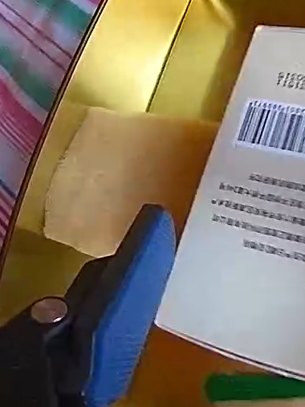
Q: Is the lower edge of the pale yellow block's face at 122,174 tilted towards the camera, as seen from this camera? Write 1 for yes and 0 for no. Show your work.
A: Normal (right, down, forward): [-0.54, -0.25, -0.80]
Result: 1
